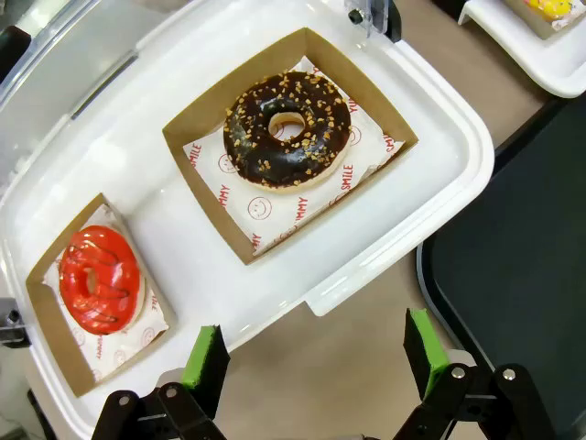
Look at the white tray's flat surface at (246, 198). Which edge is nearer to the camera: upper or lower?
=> The lower edge.
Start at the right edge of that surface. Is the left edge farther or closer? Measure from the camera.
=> Farther.
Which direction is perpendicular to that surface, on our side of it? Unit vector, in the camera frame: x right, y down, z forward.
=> x=-0.18, y=-0.14, z=-0.97
